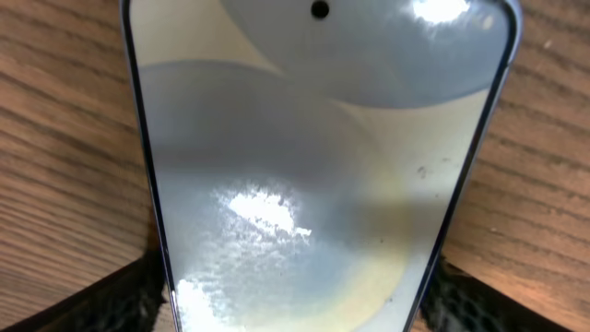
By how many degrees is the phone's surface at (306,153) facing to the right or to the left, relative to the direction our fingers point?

to the left by 2 degrees

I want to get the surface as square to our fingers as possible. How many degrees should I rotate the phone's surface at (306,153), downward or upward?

turn it upward by 1 degree

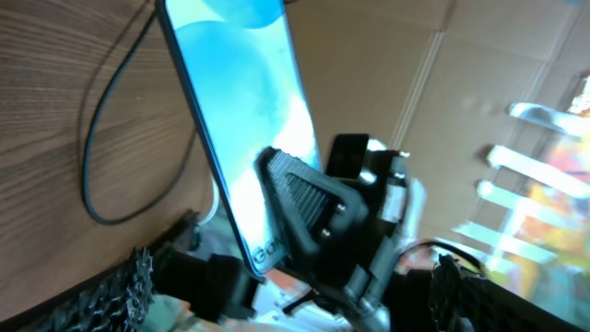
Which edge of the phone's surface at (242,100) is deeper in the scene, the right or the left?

the right edge

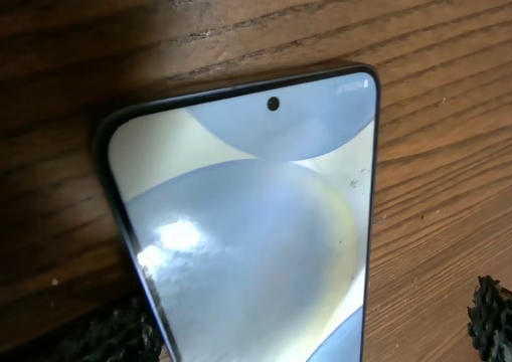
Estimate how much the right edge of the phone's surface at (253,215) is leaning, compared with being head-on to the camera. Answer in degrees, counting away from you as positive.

24

